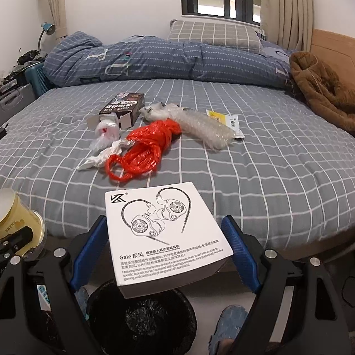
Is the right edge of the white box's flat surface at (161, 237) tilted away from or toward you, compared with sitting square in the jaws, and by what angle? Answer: 5 deg away from me
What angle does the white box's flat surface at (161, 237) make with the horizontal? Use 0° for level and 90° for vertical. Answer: 6 deg
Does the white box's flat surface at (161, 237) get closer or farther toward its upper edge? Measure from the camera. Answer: Farther
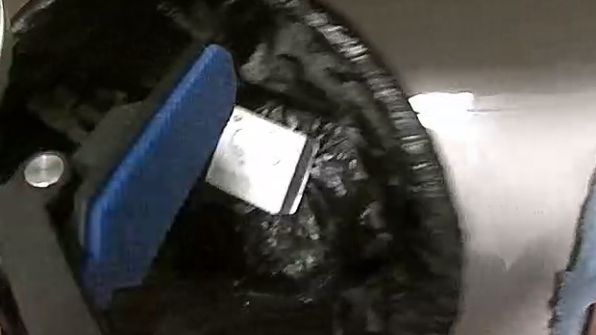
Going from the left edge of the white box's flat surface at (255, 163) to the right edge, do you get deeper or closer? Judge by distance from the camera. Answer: Closer
